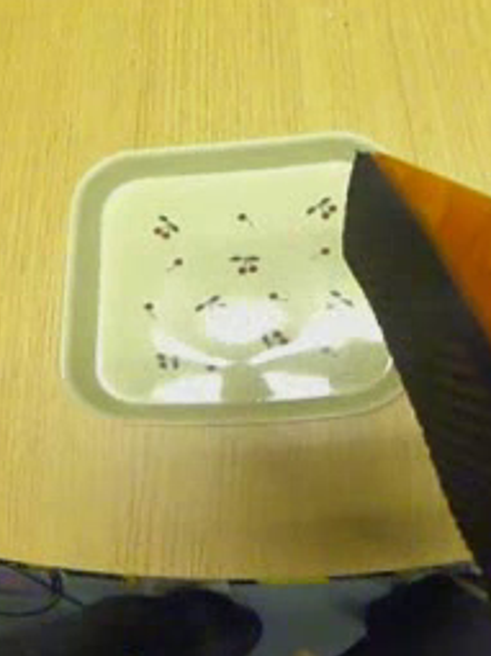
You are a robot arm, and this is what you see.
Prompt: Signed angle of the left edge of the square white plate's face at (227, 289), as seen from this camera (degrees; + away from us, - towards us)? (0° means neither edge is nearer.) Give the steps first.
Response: Normal (right, down, forward): [-0.15, -0.06, -0.99]
Result: 10

